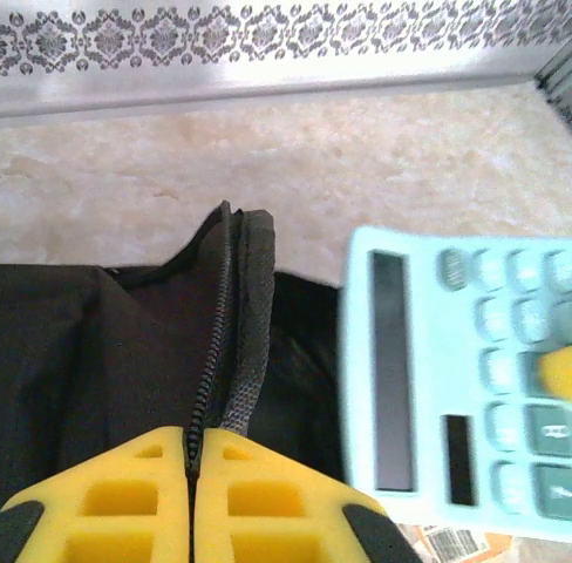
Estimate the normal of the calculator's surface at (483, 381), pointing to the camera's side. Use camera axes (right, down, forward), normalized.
(0.05, -0.29, -0.96)

